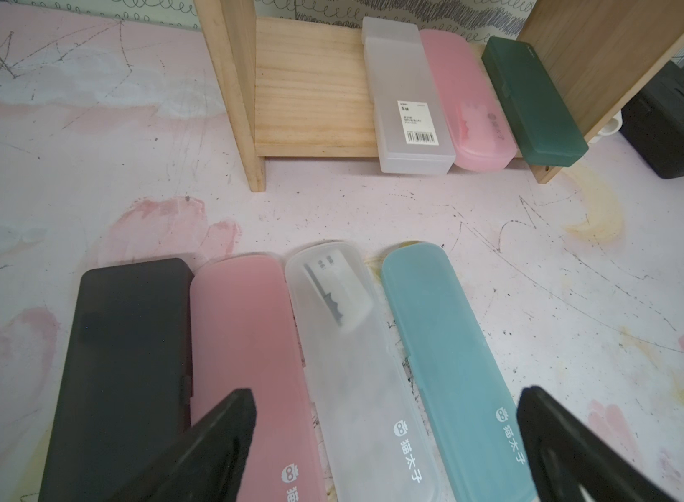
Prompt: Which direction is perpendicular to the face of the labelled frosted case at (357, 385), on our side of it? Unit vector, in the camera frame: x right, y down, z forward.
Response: x=0.17, y=-0.48, z=-0.86

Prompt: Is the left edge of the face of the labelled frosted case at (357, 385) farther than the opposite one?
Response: No.

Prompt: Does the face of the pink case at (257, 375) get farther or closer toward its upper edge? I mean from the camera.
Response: Farther.

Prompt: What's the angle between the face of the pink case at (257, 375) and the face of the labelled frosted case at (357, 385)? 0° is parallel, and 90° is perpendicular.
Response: 5°.

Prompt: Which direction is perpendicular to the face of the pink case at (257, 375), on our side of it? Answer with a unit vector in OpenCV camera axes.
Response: x=0.09, y=-0.49, z=-0.87

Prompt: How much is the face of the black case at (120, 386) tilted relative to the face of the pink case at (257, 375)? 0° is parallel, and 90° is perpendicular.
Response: 6°.

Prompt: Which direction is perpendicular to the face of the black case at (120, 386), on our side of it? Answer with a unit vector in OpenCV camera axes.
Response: x=0.02, y=-0.43, z=-0.90

